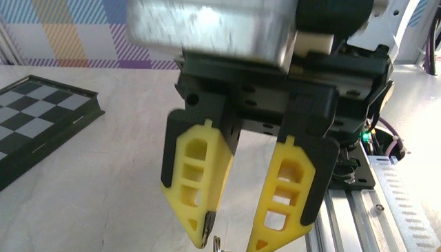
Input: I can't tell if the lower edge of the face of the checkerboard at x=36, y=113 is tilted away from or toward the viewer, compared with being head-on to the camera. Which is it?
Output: toward
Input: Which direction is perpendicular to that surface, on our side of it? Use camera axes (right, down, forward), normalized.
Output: [-0.01, -0.80, -0.60]
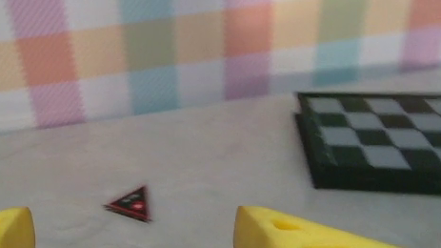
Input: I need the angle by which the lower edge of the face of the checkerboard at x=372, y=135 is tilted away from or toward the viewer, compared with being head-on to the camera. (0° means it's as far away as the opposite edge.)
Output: toward by 56 degrees
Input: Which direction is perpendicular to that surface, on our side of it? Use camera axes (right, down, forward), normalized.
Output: [0.01, -0.83, -0.56]
